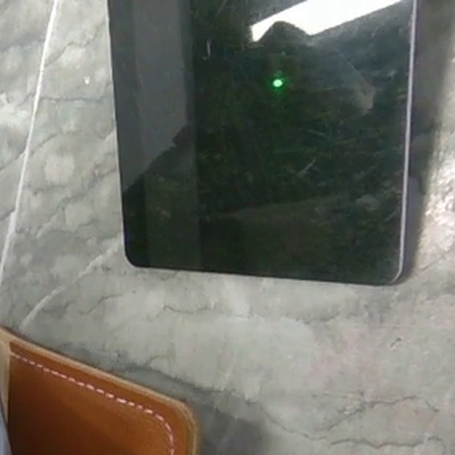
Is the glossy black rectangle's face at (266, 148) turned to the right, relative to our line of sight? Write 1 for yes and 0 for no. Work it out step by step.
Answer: Normal (right, down, forward): x=-0.60, y=0.10, z=-0.80
Result: 0
